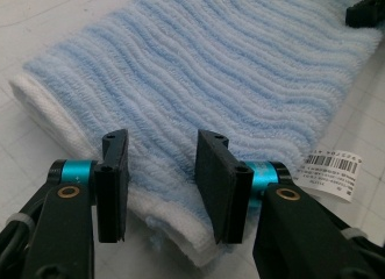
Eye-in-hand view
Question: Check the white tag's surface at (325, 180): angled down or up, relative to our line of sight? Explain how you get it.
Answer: Normal (right, down, forward): (0.04, -0.59, -0.81)
Result: Up

